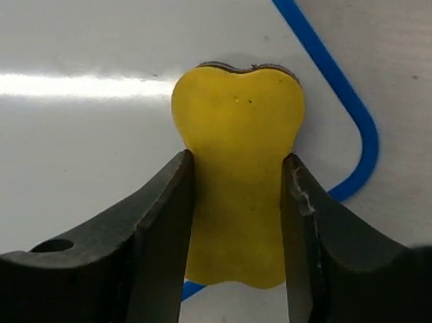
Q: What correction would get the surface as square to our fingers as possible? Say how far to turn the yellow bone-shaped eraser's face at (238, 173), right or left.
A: turn it right by 2°
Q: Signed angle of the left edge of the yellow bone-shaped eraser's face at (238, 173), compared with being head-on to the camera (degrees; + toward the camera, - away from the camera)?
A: -5
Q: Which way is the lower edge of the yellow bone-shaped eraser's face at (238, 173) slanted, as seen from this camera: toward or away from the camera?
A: away from the camera
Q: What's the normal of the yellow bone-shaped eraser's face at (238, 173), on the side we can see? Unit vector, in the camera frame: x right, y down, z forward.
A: [-0.12, 0.35, -0.93]
